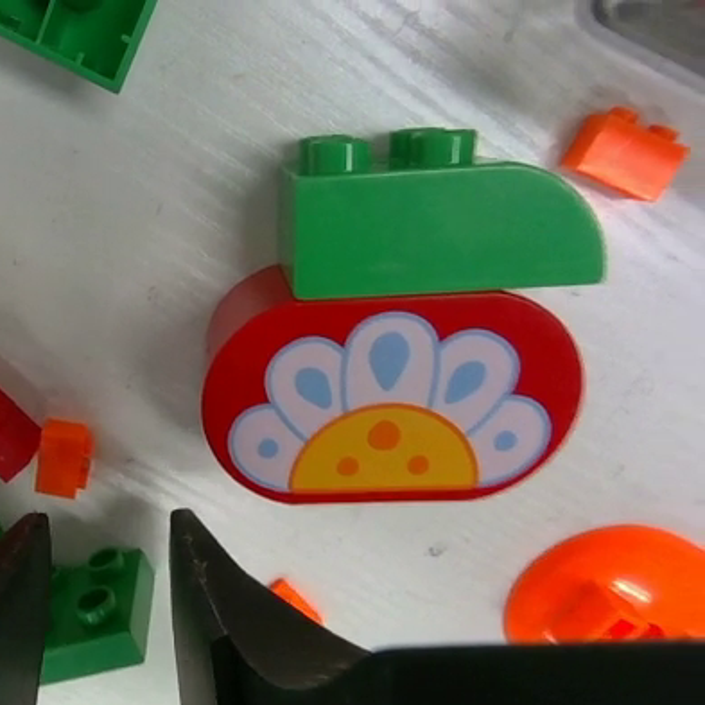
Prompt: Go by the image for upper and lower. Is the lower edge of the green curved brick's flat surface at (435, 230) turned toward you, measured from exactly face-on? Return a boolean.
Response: False

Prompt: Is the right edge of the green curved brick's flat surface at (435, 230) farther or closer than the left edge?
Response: Farther.

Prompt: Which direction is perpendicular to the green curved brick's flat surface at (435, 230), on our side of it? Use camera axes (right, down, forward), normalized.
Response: (0.18, 0.29, -0.94)

